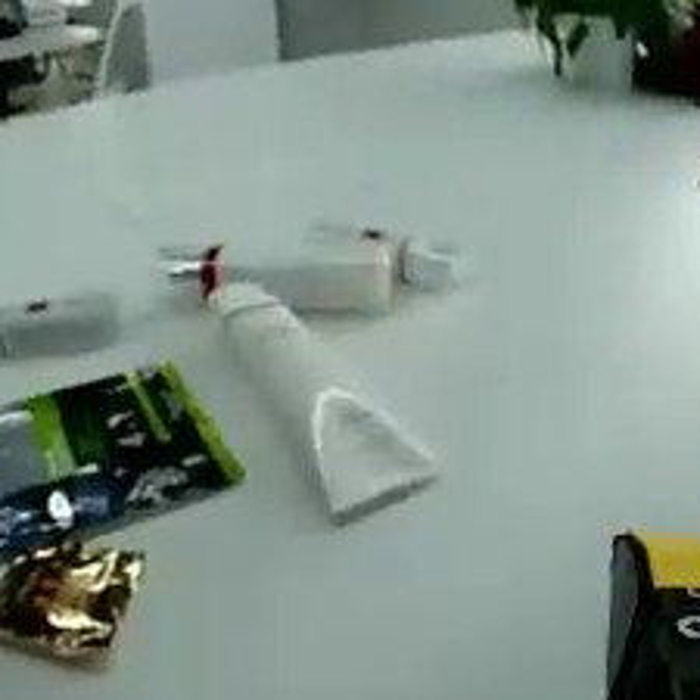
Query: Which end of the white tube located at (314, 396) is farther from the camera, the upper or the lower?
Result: upper
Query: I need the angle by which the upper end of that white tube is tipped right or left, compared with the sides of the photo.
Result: 36 degrees left
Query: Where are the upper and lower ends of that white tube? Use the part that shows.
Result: (231, 282) and (397, 508)
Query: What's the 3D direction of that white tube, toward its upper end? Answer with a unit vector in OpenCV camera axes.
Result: (-0.51, -0.60, 0.62)
